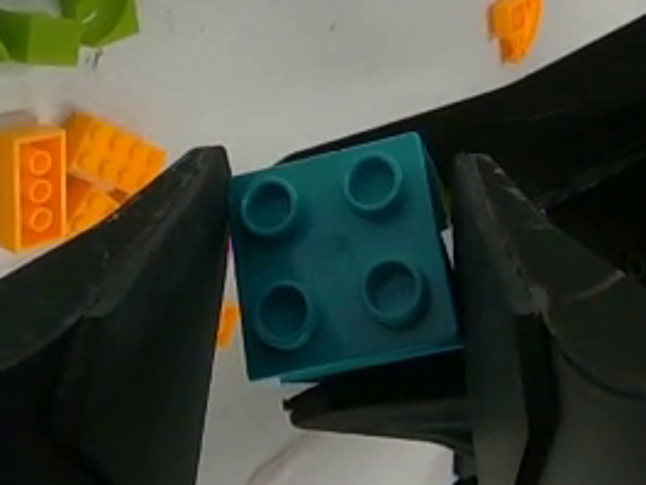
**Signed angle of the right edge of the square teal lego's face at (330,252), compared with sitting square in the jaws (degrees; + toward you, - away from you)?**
8

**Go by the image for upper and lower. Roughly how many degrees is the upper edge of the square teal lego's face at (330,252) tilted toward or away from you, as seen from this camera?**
Away from me by 11°

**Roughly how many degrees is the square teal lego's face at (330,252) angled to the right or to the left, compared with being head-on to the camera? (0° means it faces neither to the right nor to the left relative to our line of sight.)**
To the left by 12°

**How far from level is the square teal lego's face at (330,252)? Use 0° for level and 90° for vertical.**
70°

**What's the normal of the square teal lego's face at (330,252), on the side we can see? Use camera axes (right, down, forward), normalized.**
(-0.20, -0.19, -0.96)

